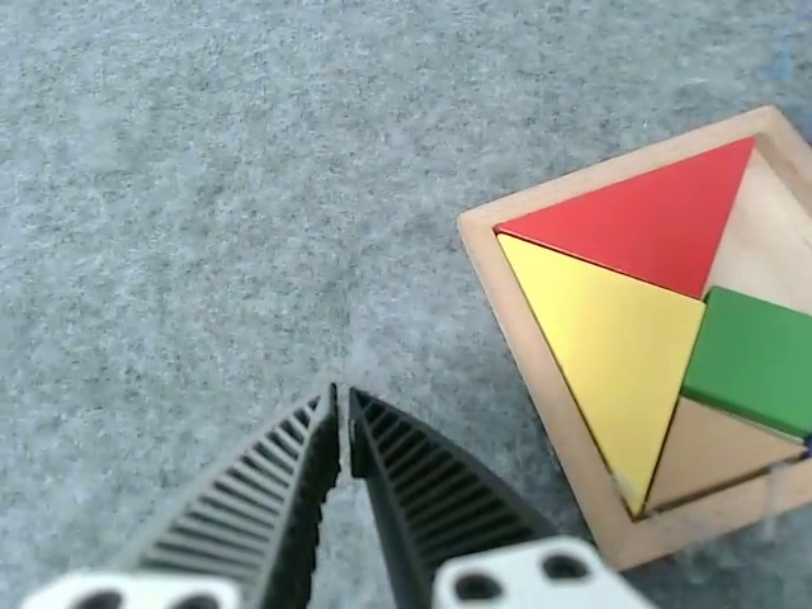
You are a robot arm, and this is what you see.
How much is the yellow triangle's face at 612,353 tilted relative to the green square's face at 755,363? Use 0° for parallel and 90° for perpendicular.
0°.
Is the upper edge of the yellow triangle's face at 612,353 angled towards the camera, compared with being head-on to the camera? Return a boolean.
False
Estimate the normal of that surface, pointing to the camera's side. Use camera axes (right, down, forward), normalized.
[-0.14, -0.40, -0.90]
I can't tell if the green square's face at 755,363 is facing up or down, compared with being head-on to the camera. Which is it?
Up.
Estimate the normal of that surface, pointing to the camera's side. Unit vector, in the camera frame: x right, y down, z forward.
[-0.13, -0.41, -0.90]
